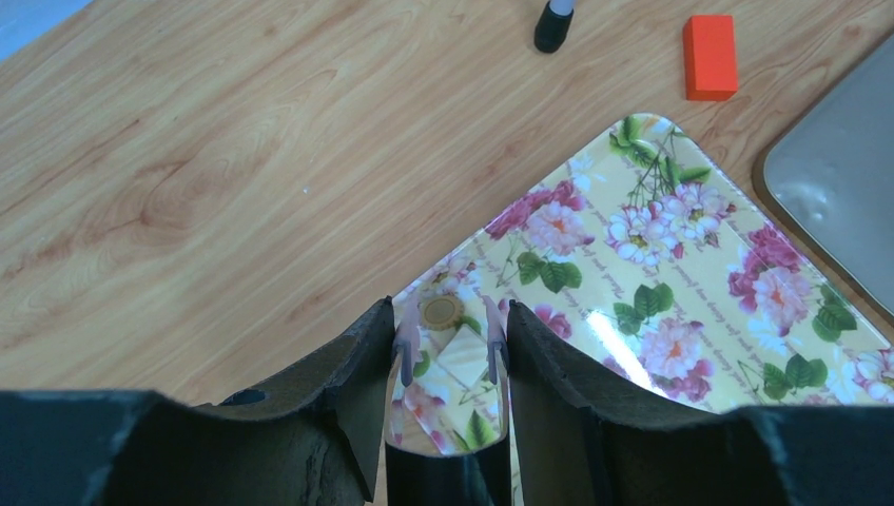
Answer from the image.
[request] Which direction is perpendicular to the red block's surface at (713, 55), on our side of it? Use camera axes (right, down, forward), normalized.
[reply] x=-0.07, y=-0.18, z=-0.98
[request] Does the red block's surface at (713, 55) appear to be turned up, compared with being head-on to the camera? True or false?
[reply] true
